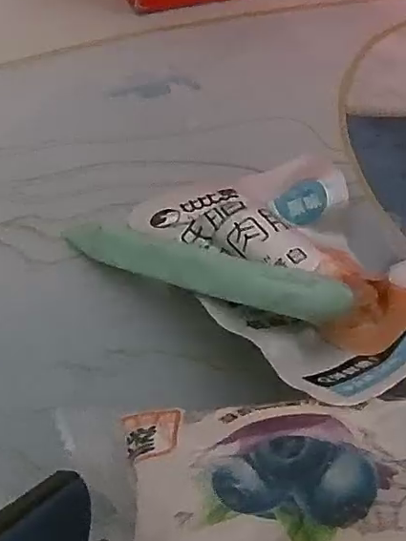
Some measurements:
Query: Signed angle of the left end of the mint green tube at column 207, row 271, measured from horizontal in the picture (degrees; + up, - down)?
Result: 16
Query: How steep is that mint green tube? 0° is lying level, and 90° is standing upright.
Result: 18°
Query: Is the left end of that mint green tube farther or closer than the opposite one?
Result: Farther
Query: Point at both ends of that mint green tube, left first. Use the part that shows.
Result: column 64, row 232 and column 351, row 311
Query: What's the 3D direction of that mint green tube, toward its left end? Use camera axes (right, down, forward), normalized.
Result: (-0.80, -0.22, 0.55)
